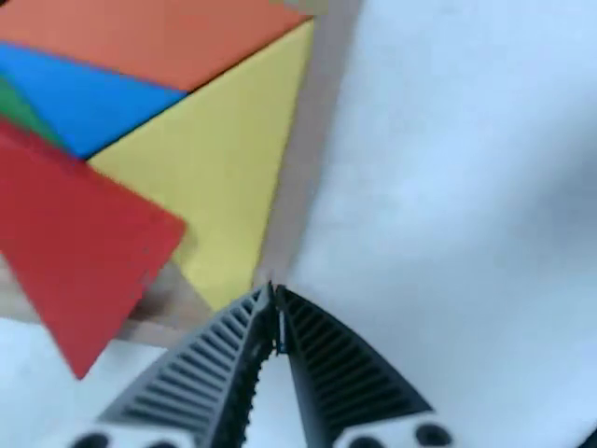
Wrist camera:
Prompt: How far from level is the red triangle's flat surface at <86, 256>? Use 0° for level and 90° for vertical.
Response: 16 degrees

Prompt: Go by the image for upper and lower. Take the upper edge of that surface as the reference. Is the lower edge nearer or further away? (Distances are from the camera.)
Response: further away

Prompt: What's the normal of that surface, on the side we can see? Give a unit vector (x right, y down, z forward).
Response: [0.25, 0.36, -0.90]

